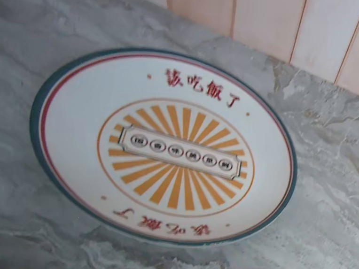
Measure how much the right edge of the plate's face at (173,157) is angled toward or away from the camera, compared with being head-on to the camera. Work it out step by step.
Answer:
Normal (right, down, forward): [0.04, -0.66, -0.75]
Result: Away from the camera by 1°
